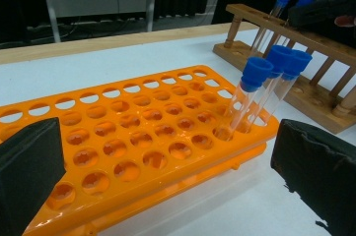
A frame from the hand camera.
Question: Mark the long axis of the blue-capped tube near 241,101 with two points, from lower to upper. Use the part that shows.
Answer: 220,139 and 263,59

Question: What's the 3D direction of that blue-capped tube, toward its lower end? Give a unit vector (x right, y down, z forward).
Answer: [-0.18, 0.68, 0.72]

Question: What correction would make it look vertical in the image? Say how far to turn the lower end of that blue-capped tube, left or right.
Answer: Turn it 28 degrees right

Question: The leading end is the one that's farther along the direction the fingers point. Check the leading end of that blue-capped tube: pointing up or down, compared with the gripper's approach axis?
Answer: Down

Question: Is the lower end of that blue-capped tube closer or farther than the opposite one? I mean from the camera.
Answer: Farther

